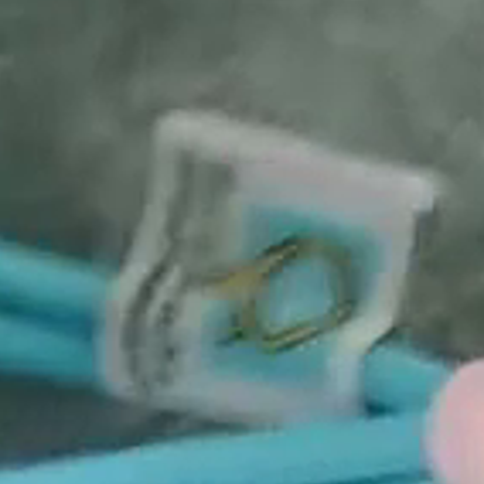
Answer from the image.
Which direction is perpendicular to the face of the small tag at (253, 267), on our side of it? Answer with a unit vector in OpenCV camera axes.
[0.03, -0.24, -0.97]
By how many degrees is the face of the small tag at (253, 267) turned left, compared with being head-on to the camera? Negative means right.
-2
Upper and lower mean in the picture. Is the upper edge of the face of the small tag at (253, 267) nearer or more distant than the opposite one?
more distant
